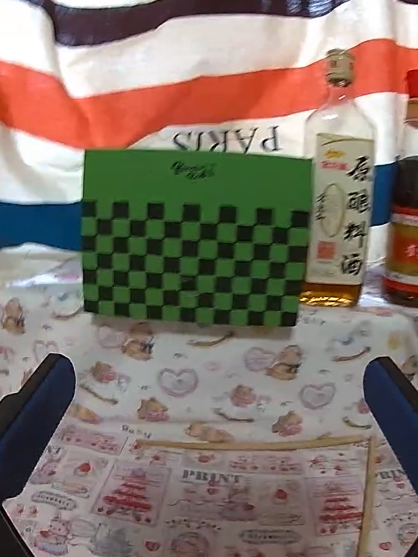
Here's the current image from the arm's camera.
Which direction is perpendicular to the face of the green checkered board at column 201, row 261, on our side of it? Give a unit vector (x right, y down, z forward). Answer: [-0.03, 0.28, -0.96]
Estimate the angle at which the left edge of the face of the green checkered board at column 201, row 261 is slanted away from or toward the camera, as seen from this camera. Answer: 3 degrees away from the camera
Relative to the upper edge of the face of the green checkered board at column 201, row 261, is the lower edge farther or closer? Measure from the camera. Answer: farther
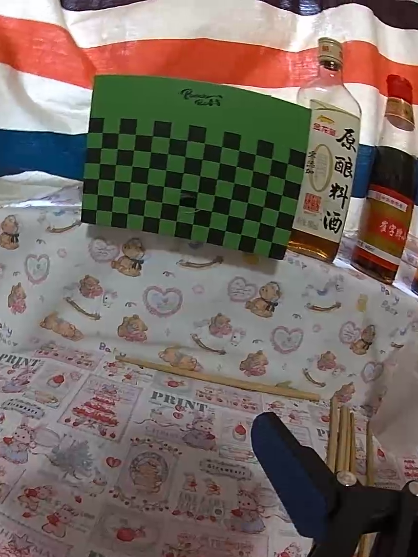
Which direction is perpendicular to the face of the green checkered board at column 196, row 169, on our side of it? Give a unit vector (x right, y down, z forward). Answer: [0.02, 0.35, -0.94]
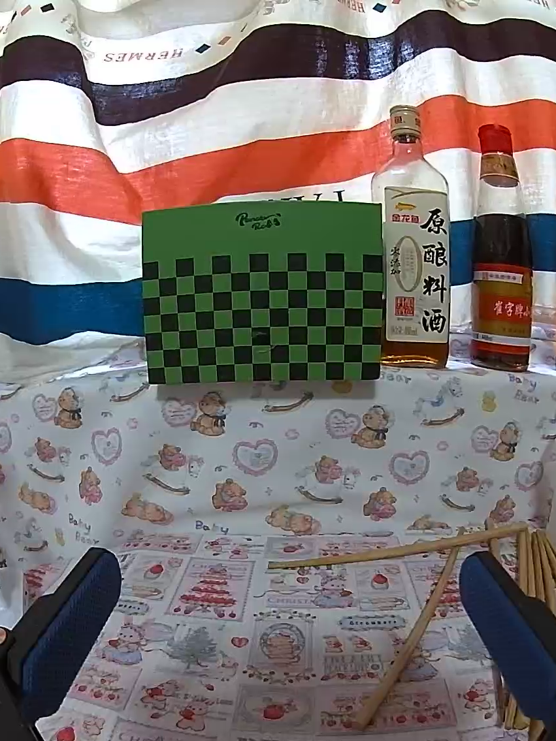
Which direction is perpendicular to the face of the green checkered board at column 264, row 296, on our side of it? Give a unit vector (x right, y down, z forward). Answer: [-0.01, 0.20, -0.98]
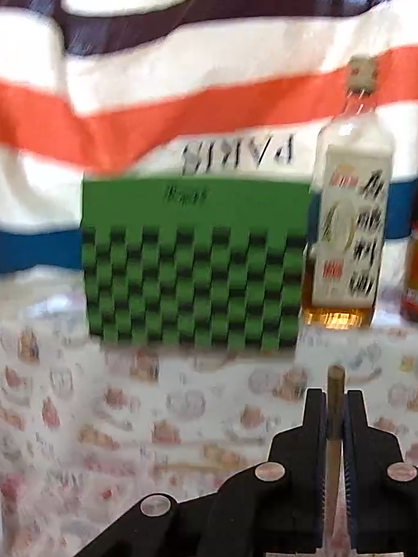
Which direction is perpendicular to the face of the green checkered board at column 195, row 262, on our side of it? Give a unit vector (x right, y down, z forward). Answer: [-0.13, 0.28, -0.95]
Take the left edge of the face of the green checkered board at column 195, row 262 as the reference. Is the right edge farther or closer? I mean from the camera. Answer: closer
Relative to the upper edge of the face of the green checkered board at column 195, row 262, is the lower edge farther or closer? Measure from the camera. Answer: farther
